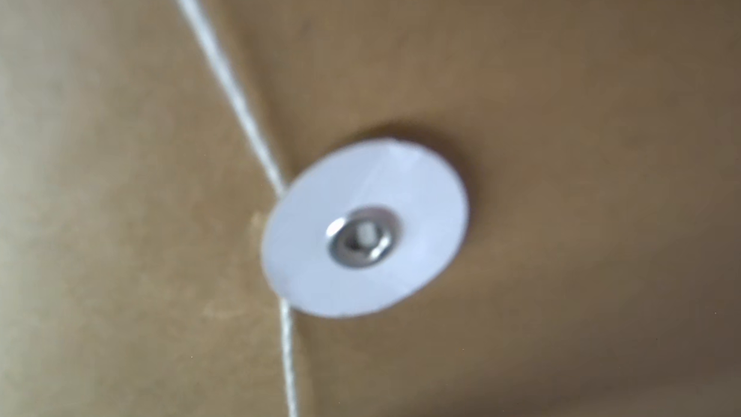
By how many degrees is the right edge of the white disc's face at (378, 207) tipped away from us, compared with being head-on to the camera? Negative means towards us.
7
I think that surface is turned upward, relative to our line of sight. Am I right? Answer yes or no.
no
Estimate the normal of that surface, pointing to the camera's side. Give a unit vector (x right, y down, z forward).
x=0.09, y=0.48, z=-0.87
